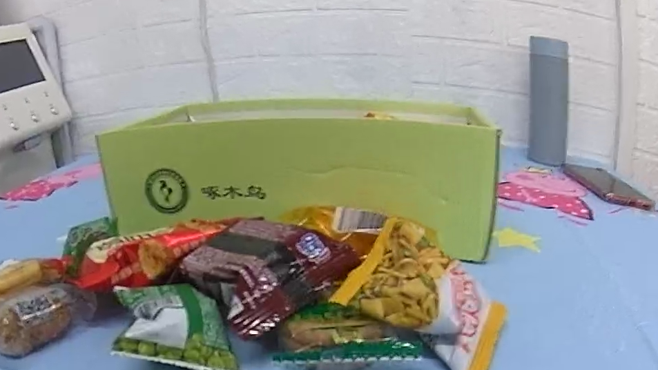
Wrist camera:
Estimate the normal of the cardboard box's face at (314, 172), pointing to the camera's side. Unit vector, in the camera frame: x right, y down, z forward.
[-0.18, 0.24, -0.95]
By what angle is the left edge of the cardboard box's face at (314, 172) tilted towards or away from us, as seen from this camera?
away by 12°
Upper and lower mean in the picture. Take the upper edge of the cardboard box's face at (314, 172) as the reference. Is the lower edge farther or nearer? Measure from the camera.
farther
